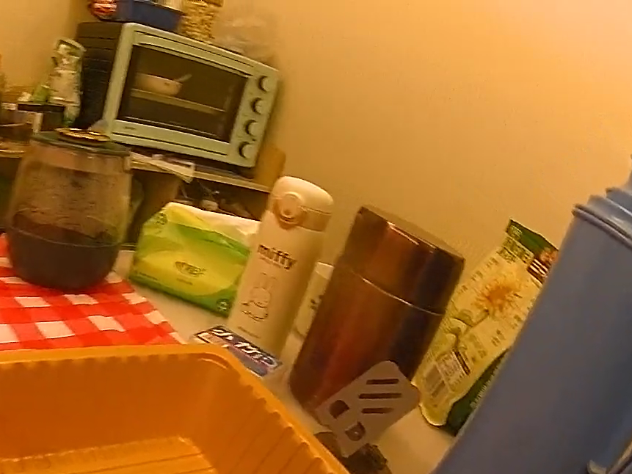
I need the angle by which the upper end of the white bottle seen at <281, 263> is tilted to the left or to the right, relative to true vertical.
2° left

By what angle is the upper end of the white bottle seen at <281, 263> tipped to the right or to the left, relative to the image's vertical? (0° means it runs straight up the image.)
18° right

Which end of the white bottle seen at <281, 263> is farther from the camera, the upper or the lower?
lower

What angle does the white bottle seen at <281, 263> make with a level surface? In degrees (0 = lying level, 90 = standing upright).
88°

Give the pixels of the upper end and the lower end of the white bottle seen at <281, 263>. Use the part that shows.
<307, 181> and <252, 345>

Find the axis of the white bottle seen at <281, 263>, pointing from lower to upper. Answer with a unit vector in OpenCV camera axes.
[0.34, -0.92, -0.18]

